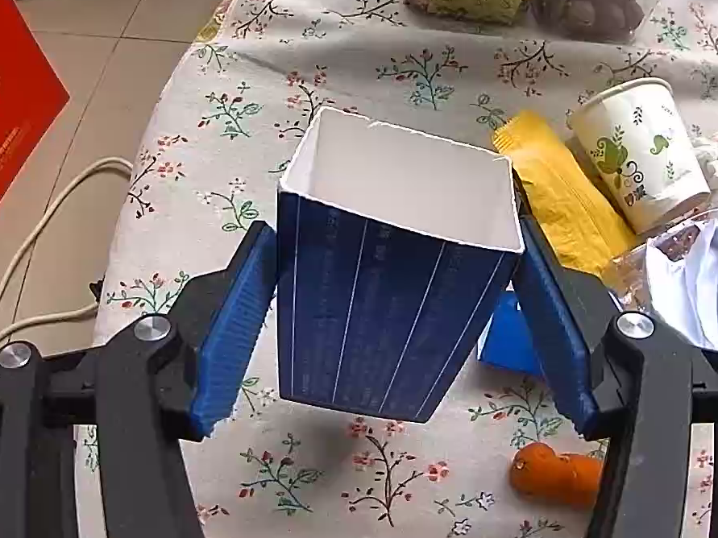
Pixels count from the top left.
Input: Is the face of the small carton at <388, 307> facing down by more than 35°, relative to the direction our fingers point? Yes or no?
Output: No
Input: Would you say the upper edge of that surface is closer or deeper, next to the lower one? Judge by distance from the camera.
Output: Closer
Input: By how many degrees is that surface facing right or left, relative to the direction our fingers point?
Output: 6° left
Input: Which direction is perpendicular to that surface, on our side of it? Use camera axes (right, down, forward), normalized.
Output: x=-0.15, y=0.73, z=-0.67
